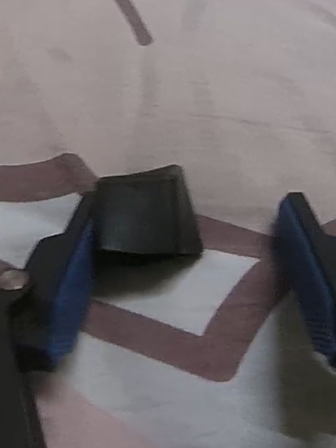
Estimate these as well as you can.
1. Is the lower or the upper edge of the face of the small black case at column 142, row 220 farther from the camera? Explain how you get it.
Normal (right, down, forward): [0.12, -0.34, -0.93]
Result: The upper edge
